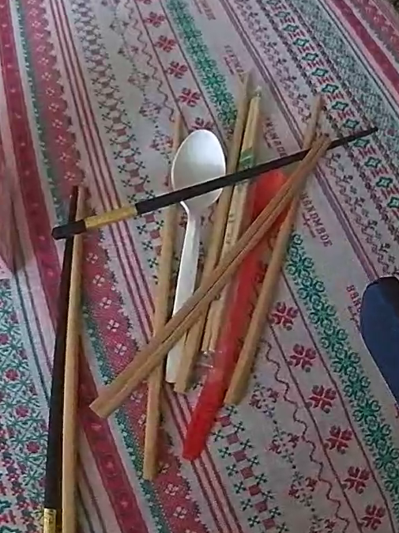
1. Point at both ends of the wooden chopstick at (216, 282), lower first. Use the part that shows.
(96, 414) and (327, 141)
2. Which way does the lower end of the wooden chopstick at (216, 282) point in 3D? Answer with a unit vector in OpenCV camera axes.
(-0.62, 0.71, -0.32)
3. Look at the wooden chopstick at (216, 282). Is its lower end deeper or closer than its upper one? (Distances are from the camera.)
Closer
